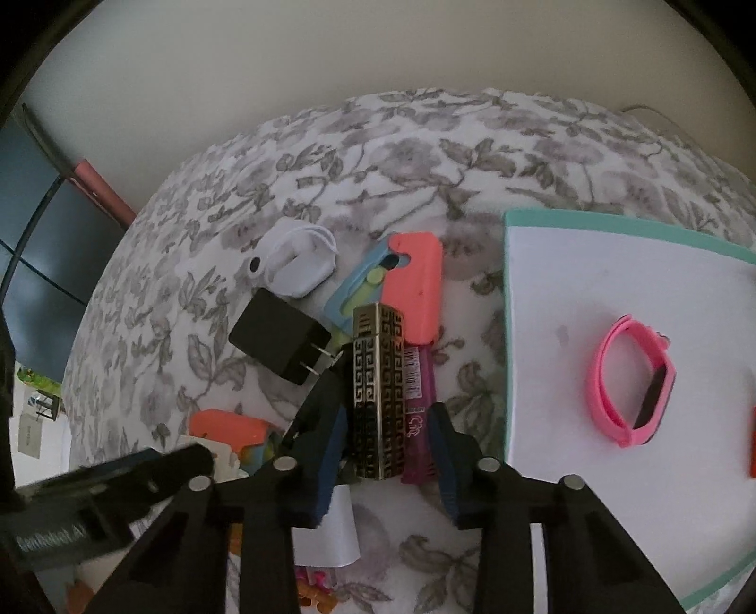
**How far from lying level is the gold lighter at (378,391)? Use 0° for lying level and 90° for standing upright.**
12°.

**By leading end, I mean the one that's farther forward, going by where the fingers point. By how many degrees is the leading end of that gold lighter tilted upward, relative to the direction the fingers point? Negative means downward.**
64

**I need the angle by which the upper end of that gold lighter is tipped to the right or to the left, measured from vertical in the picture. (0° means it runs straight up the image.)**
0°.

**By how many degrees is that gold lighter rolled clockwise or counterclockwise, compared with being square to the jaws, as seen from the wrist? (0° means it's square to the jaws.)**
0°.

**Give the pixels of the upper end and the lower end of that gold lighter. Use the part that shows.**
(379,303) and (378,479)

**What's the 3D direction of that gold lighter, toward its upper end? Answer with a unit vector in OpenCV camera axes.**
x=0.01, y=-0.96, z=0.28

